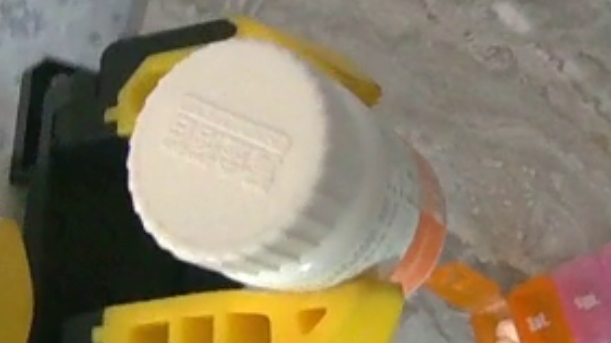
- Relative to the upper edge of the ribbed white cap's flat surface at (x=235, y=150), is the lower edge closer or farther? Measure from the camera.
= Closer
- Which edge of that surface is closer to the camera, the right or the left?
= Right
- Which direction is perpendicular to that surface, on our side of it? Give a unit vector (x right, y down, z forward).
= (-0.34, -0.20, -0.92)
